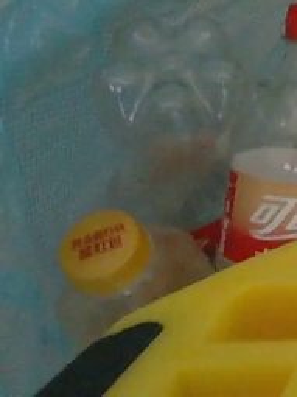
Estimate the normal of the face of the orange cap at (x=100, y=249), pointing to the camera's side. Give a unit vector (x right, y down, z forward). x=-0.13, y=-0.37, z=-0.92
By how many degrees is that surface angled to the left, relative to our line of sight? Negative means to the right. 11
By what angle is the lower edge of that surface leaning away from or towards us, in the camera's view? 18° towards us
